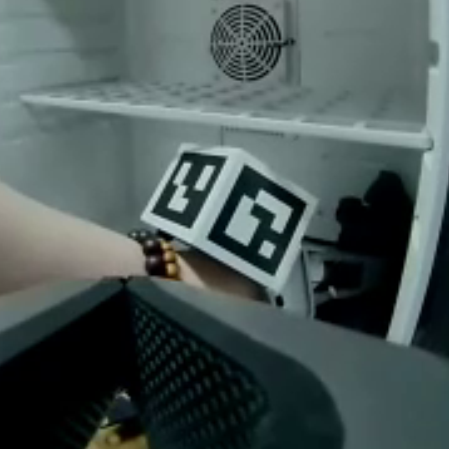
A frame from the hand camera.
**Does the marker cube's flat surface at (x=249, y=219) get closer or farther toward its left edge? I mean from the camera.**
closer

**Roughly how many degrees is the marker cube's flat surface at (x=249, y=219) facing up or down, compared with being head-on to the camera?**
down by 3°

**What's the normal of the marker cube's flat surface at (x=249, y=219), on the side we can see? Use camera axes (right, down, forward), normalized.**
(0.39, 0.07, -0.92)

